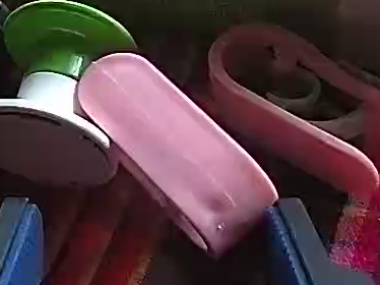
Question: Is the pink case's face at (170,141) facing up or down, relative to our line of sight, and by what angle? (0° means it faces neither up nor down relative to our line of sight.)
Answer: Up by 20°.

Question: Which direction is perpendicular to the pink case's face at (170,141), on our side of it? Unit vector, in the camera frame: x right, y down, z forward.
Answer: [-0.02, -0.34, -0.94]

